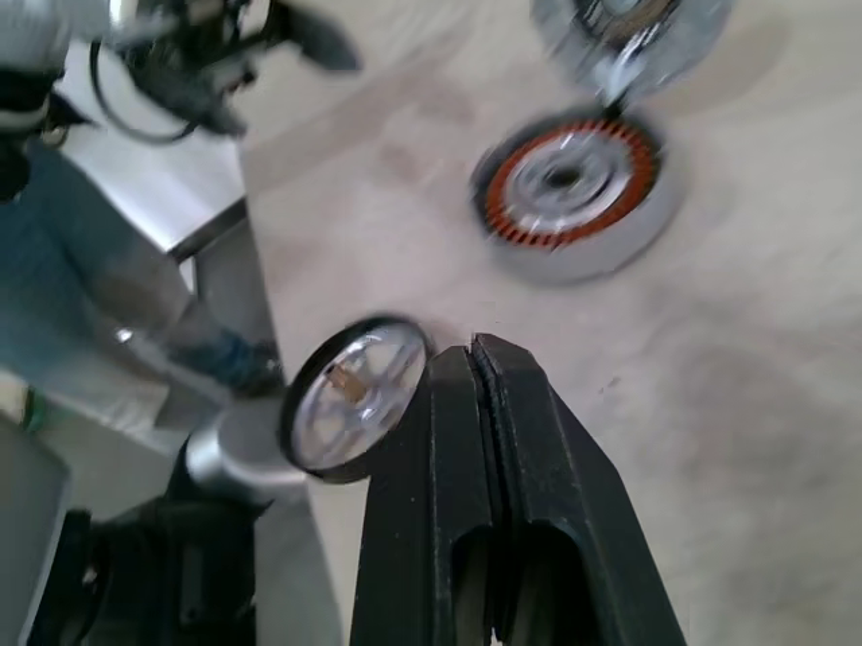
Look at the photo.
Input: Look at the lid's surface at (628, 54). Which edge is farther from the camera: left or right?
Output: Left
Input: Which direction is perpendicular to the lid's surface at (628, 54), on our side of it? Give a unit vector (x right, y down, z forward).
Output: x=-0.75, y=0.37, z=-0.56
